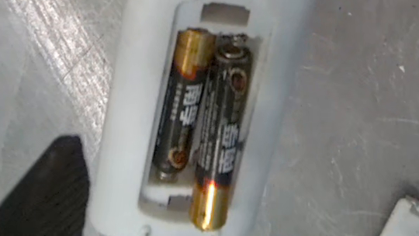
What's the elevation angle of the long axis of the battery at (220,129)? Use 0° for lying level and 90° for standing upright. 6°
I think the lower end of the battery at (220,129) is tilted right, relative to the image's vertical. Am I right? no
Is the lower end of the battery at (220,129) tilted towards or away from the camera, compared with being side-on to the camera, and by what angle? 28° away from the camera
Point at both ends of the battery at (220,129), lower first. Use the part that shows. (204,231) and (234,40)
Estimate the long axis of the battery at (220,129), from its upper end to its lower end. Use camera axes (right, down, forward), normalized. (-0.14, 0.88, 0.45)
